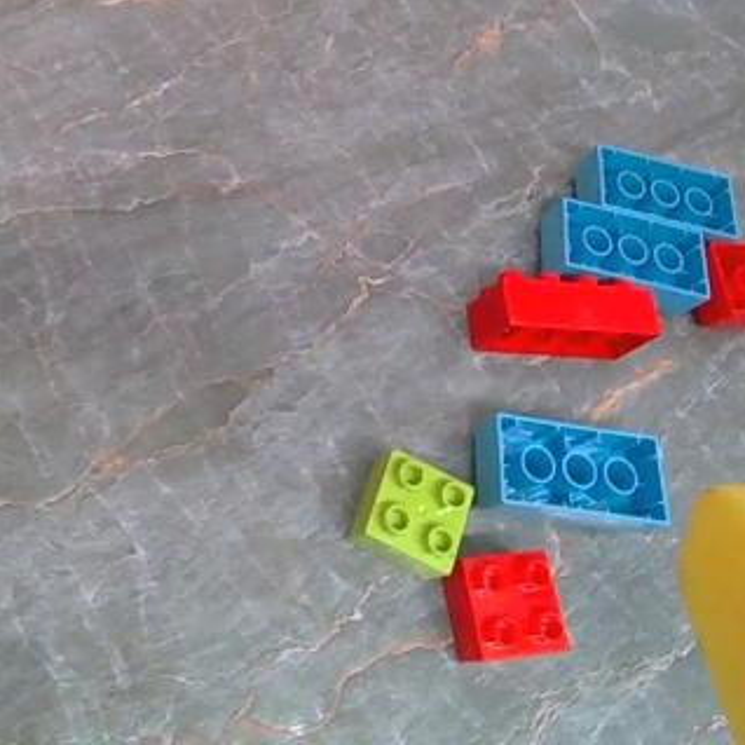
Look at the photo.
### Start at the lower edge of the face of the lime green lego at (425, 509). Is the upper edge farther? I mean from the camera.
yep

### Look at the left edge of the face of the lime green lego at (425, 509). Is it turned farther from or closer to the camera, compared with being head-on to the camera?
closer to the camera

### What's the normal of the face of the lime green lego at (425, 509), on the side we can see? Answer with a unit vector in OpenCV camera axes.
(0.32, -0.29, -0.90)

